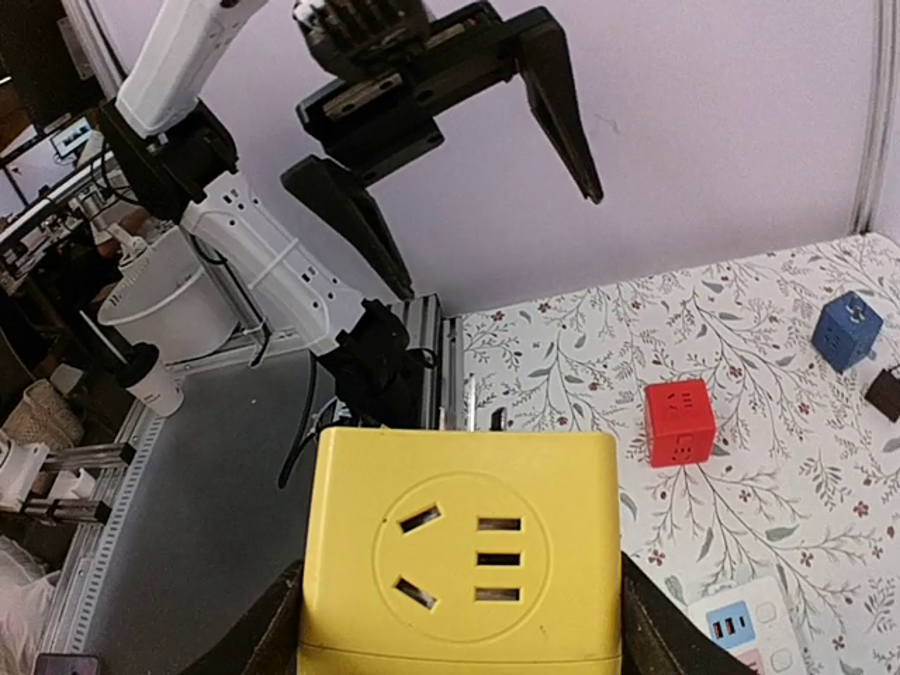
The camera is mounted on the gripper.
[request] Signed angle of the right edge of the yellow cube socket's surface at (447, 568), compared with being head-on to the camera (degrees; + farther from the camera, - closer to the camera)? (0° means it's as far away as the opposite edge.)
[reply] -3
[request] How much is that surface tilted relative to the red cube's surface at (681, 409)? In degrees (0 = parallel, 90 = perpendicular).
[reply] 25 degrees
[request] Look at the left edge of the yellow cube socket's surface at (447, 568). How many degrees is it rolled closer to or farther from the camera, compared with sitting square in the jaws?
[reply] 2 degrees farther
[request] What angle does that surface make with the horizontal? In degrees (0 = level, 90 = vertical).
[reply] 25 degrees
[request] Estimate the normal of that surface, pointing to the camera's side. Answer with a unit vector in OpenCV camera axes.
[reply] x=-0.05, y=-0.43, z=-0.90
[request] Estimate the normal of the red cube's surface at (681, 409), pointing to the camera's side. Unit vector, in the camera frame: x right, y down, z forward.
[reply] x=-0.28, y=-0.71, z=-0.65
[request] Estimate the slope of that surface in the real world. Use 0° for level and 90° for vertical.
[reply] 1 degree
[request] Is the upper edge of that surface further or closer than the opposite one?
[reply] further
